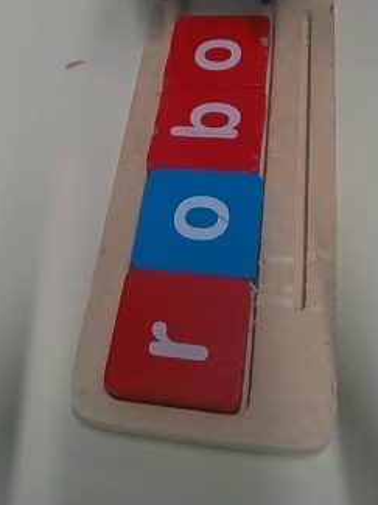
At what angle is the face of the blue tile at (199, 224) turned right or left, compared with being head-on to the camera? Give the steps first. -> Normal (right, down, forward): (-0.10, -0.50, -0.86)
Result: left by 6 degrees
